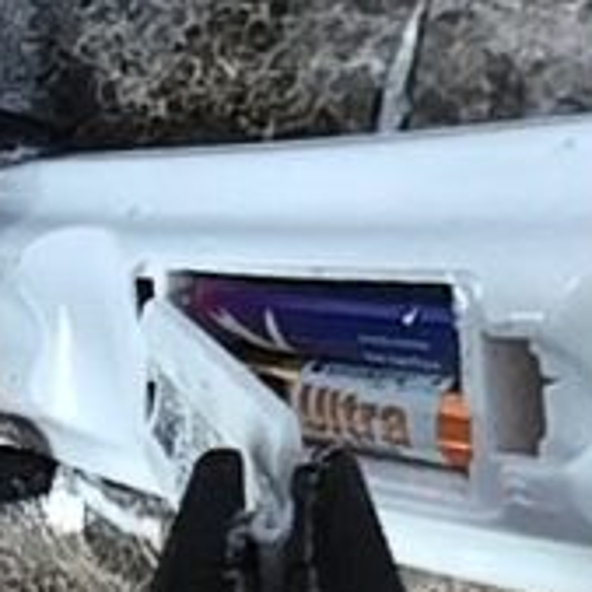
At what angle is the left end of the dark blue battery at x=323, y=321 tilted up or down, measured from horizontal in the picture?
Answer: 5° up.
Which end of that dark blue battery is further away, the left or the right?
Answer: Left.
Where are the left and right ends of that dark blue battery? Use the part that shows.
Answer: x=185, y=307 and x=461, y=331
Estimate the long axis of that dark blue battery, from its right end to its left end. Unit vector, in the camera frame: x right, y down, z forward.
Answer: (-0.68, -0.05, 0.74)
